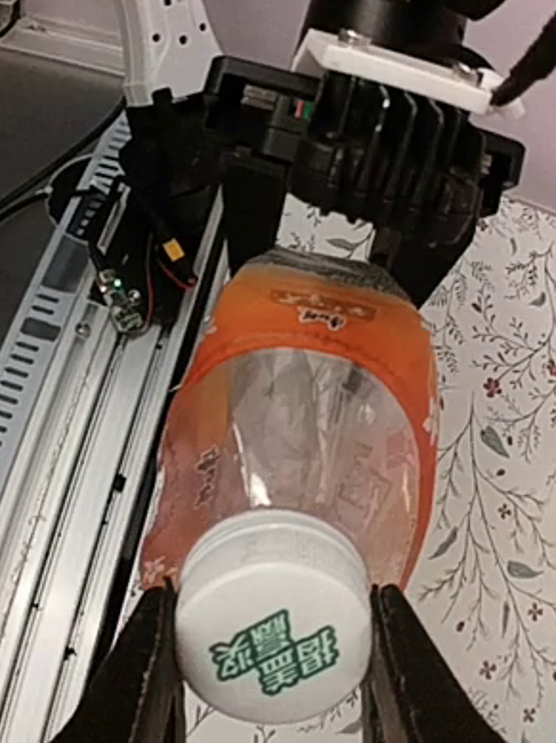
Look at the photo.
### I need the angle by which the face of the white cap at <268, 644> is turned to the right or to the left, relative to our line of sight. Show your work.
Normal (right, down, forward): x=0.01, y=0.18, z=-0.98
Result: 0 deg

